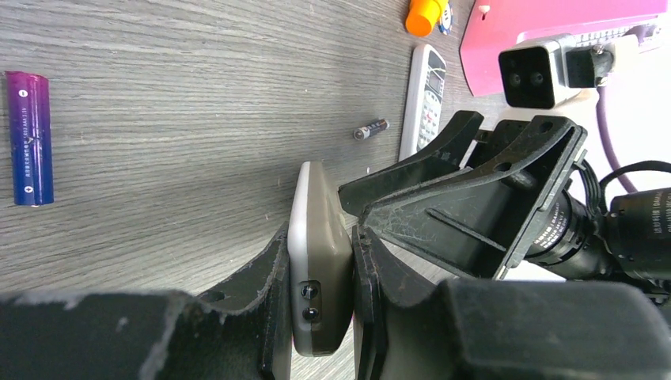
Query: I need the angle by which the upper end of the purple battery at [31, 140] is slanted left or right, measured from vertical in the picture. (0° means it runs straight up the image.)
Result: 3 deg left
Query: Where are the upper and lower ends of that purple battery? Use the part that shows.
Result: [28, 73] and [34, 205]
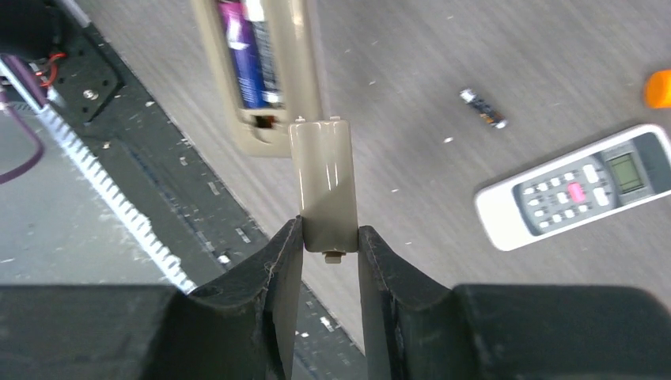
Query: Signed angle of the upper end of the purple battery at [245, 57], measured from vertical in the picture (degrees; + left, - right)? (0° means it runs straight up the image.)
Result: 14
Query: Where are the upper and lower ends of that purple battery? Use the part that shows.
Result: [230, 1] and [258, 108]
